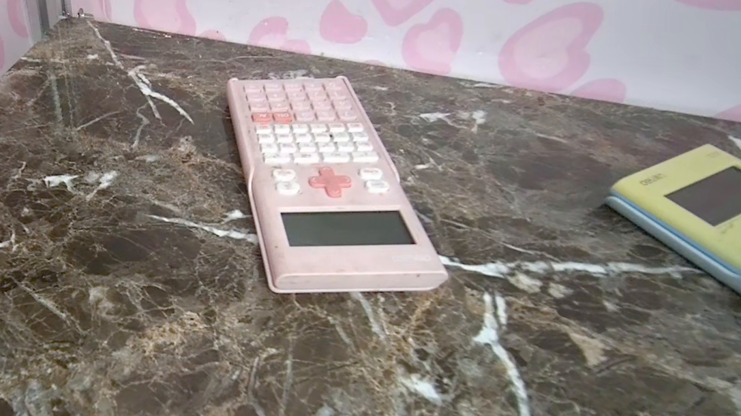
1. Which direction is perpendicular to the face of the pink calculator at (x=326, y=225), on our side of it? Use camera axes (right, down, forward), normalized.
(0.28, -0.74, -0.61)
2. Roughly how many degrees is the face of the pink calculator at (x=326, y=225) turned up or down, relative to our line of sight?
48° up.
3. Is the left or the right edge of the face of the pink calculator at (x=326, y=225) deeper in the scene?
Right.
